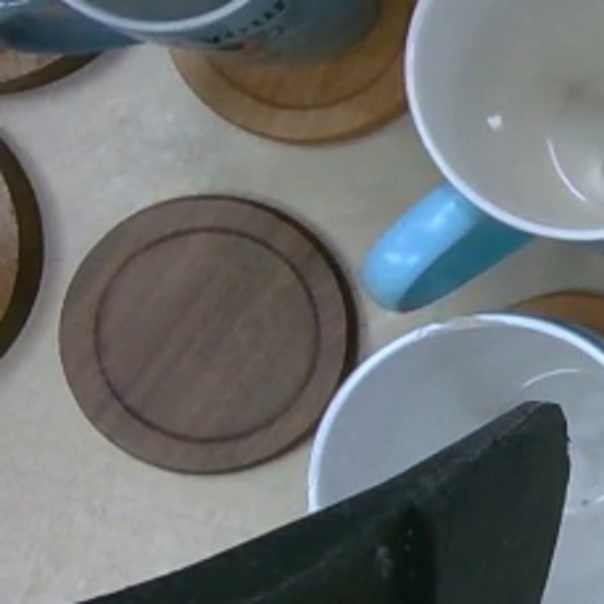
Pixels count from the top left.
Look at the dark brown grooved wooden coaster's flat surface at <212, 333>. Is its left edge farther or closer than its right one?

Farther

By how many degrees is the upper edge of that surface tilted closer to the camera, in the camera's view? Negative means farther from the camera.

0

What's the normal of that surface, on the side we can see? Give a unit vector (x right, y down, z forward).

[-0.38, -0.03, -0.92]

